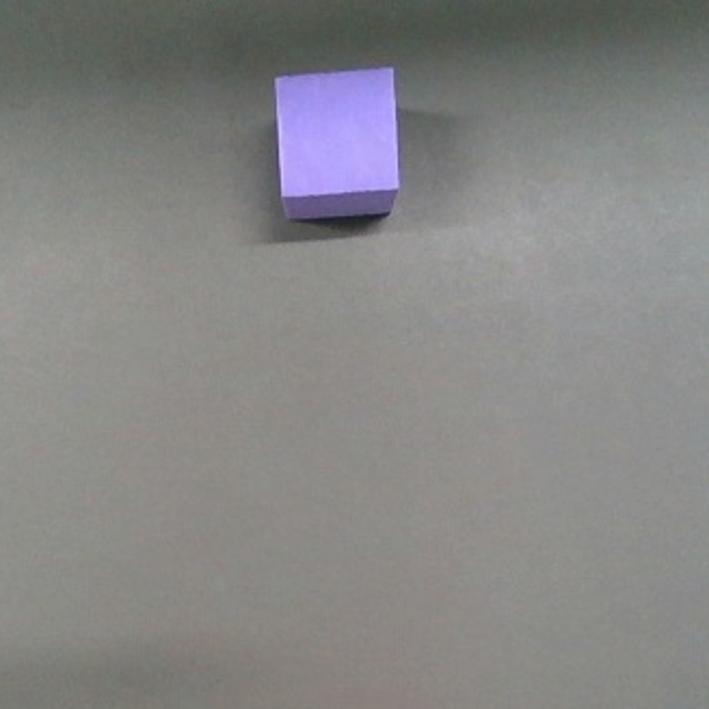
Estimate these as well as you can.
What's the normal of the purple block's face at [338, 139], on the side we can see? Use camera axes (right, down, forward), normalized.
[0.01, -0.09, -1.00]
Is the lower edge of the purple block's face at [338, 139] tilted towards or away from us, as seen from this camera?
towards us
